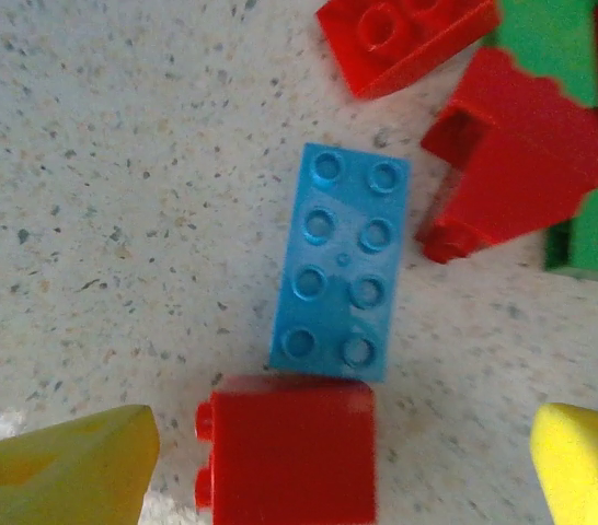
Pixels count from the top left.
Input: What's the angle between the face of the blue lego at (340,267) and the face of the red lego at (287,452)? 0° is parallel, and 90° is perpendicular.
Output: 1°.
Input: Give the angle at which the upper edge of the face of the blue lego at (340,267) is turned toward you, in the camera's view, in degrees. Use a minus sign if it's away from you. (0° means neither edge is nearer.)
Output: -7
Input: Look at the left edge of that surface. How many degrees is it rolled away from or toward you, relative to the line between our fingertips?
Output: Toward by 7°.
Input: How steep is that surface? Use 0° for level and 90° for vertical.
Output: 1°.
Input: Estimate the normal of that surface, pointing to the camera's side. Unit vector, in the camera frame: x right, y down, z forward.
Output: (0.02, -0.14, -0.99)
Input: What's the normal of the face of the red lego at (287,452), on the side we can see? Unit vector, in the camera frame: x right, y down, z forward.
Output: (0.02, -0.16, -0.99)
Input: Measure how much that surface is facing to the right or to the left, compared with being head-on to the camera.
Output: 0°.
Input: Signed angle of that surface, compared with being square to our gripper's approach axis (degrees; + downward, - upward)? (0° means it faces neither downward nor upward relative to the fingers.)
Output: -35
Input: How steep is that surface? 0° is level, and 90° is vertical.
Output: 2°.
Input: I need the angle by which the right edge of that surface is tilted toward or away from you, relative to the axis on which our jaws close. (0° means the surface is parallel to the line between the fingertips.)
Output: Away by 7°.
